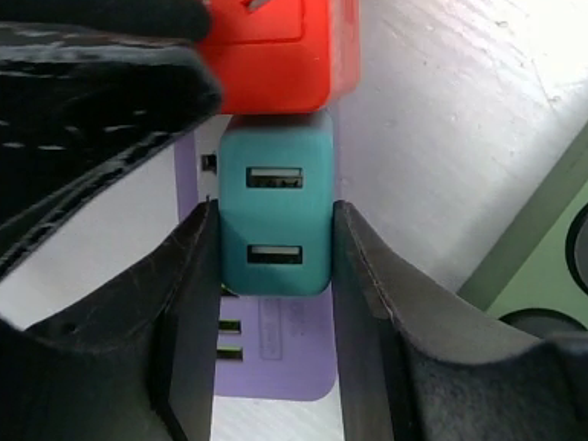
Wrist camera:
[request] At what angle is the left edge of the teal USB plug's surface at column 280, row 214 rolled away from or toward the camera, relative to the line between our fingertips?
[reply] away by 6°
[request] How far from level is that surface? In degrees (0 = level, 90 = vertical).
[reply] 5°
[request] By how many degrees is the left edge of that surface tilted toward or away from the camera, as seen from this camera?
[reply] away by 6°
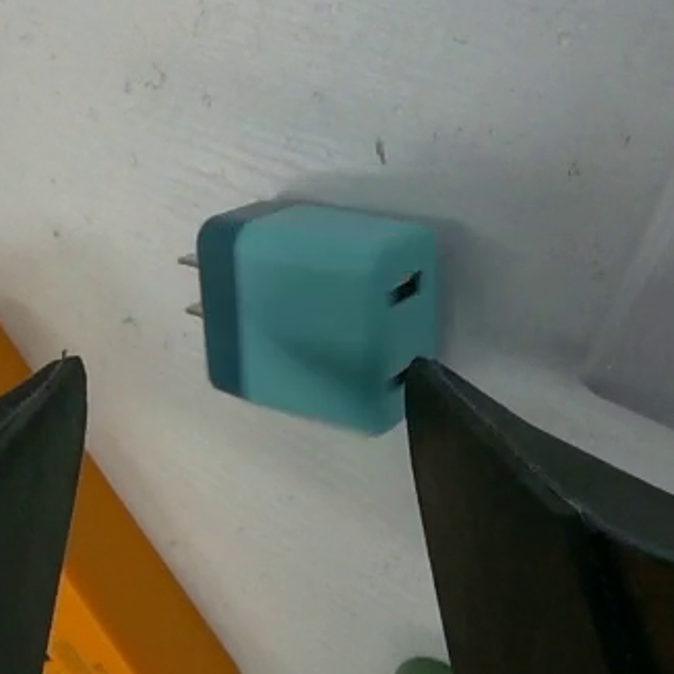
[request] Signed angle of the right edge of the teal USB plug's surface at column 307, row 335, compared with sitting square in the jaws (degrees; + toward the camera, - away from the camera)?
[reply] 32
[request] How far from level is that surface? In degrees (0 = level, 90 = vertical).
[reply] 3°
